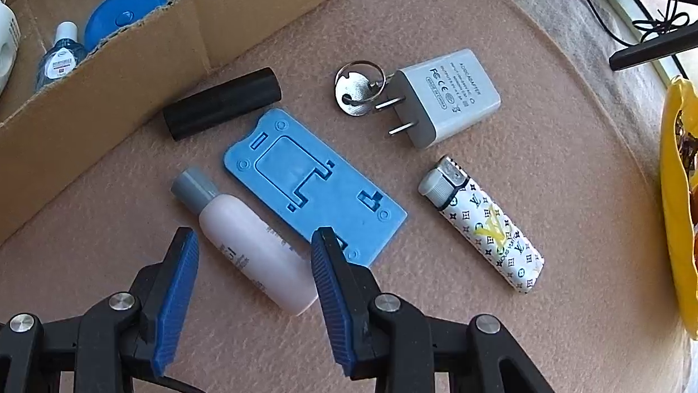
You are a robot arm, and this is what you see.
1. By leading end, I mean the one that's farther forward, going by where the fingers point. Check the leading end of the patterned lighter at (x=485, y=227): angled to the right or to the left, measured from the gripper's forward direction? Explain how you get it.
Ends: upper (x=429, y=170); lower (x=536, y=285)
Axis, lower to upper (right, down, forward): [-0.73, -0.68, -0.03]
Fingers: [-0.26, -0.39, 0.89]
Result: To the left.
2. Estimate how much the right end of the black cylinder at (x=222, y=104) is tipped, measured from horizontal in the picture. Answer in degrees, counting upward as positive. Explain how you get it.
Ends: right (x=278, y=82); left (x=165, y=127)
Result: 22
